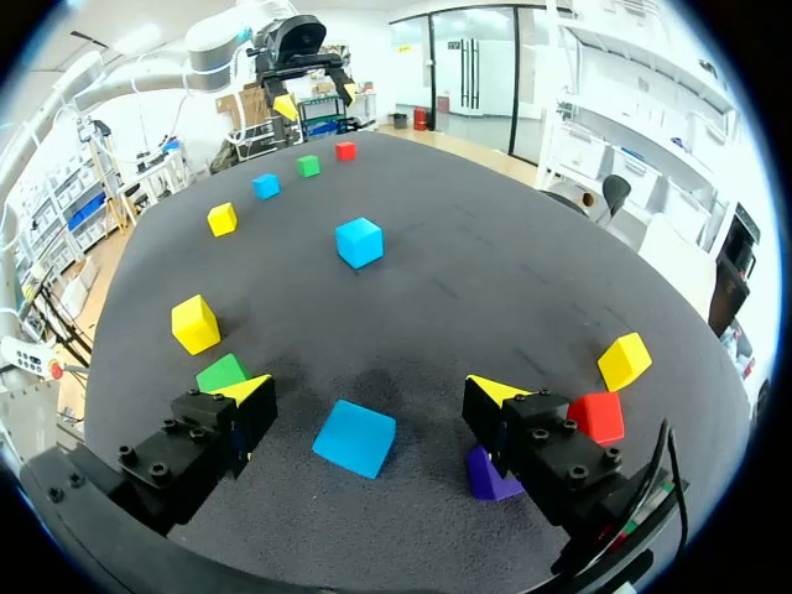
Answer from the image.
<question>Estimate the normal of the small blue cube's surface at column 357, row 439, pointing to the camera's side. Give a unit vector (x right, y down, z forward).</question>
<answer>(0.01, -0.68, -0.73)</answer>
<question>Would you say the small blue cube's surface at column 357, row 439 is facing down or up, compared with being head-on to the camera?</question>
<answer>up</answer>
